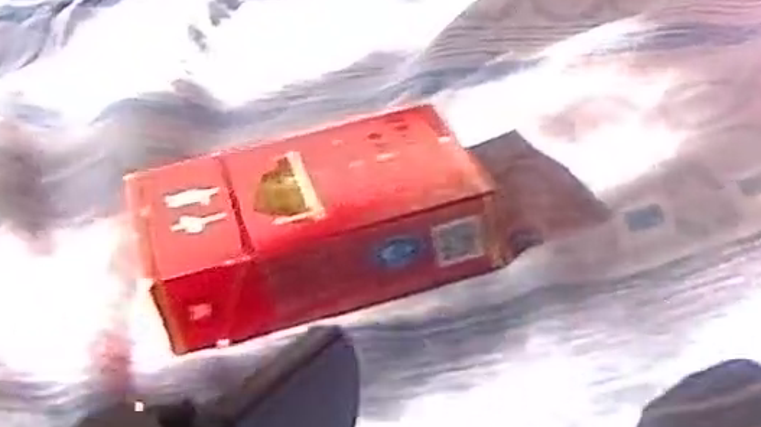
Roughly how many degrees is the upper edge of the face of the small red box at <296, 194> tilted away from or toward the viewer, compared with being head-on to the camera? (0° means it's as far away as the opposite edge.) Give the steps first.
Normal (right, down, forward): [-0.14, -0.82, -0.55]
Result: Away by 58°
